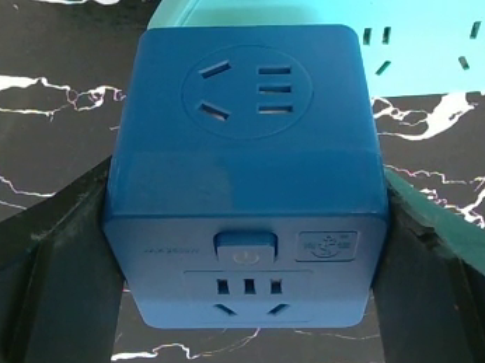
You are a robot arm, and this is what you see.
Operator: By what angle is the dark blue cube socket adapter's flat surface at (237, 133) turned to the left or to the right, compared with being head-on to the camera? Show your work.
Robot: Normal (right, down, forward): [-0.05, -0.49, -0.87]
Result: 4° left
